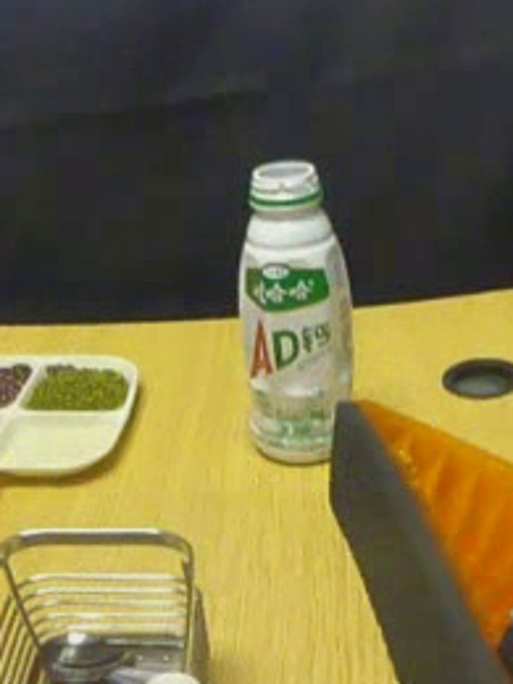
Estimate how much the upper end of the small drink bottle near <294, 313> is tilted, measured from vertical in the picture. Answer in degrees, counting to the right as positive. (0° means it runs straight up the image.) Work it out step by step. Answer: Ends: upper <285, 161>; lower <299, 465>
Result: -3
